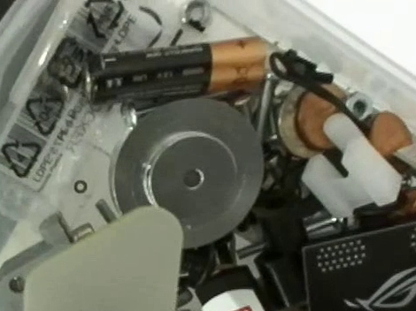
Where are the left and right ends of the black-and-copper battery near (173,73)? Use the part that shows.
(84,83) and (269,62)
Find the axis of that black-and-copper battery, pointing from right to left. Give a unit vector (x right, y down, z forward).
[-0.94, 0.07, -0.33]
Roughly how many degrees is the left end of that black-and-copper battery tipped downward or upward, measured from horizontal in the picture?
down by 7°
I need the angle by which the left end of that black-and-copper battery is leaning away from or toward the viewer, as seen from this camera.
toward by 17°
